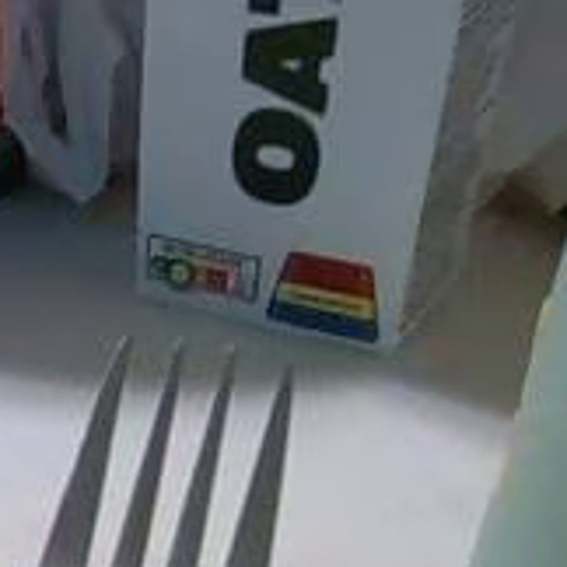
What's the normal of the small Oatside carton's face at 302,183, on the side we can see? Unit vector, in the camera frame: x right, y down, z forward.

x=-0.38, y=0.37, z=-0.85

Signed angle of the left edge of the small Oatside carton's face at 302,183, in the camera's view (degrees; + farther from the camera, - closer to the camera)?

23

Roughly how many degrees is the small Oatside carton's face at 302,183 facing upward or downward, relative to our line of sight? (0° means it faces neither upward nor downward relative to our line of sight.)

20 degrees downward

